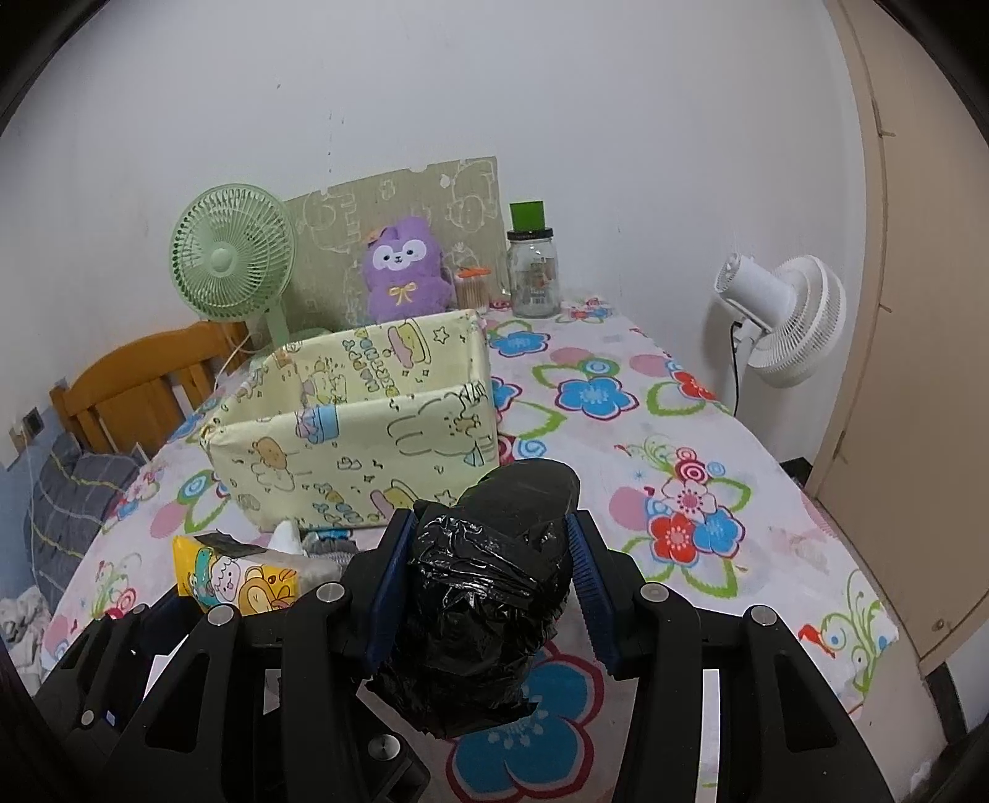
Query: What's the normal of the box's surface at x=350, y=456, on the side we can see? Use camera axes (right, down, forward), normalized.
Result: [0.10, 0.50, -0.86]
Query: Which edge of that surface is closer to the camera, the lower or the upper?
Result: the upper edge
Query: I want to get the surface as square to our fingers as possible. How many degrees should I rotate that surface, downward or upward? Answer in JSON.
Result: {"turn": "up", "degrees": 18}
